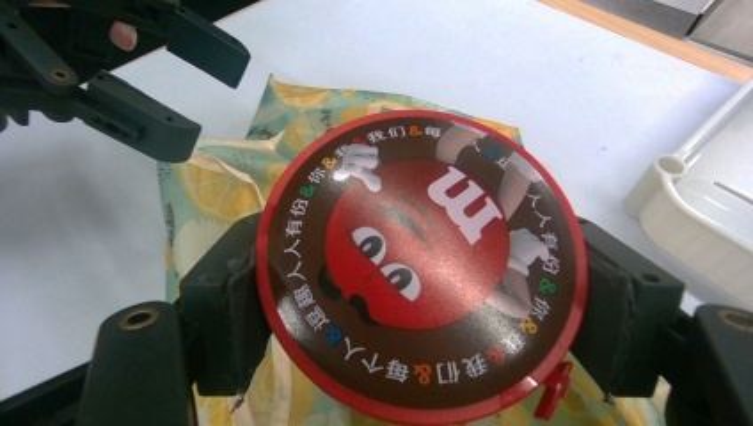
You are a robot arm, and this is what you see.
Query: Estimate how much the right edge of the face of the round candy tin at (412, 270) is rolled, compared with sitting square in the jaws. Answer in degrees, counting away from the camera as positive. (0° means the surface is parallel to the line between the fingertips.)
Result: 1
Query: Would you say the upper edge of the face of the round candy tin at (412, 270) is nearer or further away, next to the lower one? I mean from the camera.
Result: further away
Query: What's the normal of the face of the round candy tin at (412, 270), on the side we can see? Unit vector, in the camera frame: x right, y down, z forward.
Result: (0.02, -0.39, -0.92)
